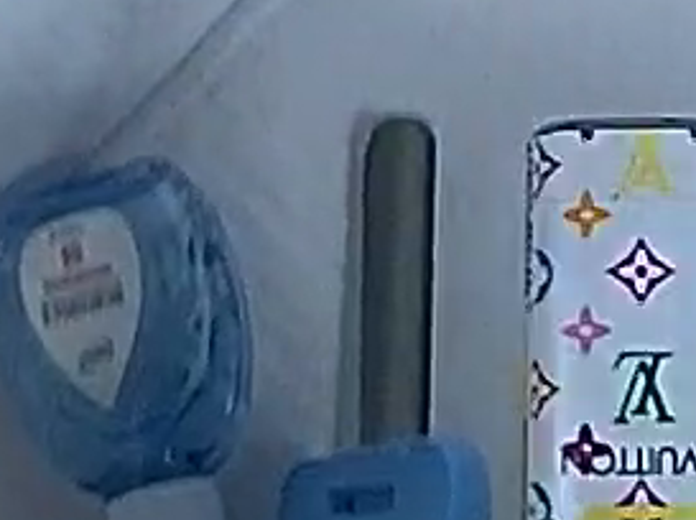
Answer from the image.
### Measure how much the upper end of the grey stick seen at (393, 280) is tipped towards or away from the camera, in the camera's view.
12 degrees away

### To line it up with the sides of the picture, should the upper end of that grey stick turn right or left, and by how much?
Turn it 1 degree left

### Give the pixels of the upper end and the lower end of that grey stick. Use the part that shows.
(398, 115) and (390, 445)

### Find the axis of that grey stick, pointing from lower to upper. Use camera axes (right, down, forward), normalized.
(0.03, -0.97, 0.22)

